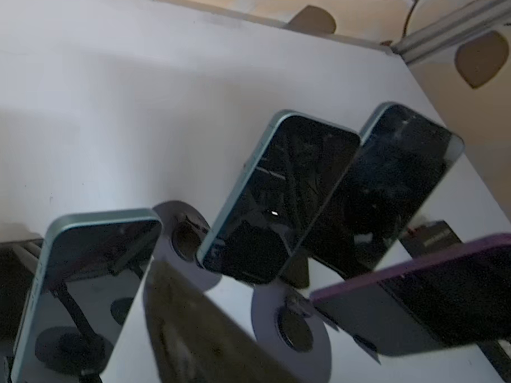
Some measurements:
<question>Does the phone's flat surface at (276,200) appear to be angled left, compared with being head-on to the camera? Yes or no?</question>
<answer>no</answer>
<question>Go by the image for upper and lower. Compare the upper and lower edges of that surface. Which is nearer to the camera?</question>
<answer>upper</answer>
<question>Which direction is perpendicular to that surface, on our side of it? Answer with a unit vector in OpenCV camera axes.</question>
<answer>(0.51, 0.53, -0.68)</answer>
